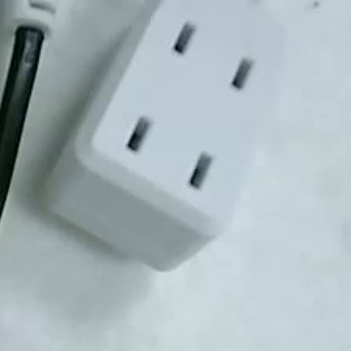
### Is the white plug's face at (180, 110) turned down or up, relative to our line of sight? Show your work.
Normal (right, down, forward): [0.45, -0.43, -0.78]
Result: up

